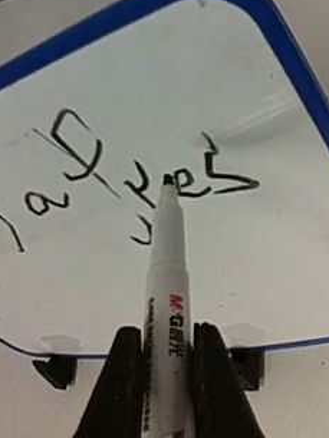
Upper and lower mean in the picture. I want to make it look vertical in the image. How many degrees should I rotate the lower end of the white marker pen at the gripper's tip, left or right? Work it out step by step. Ends: lower <164, 437>; upper <171, 175>
Result: Turn it right by 2 degrees.
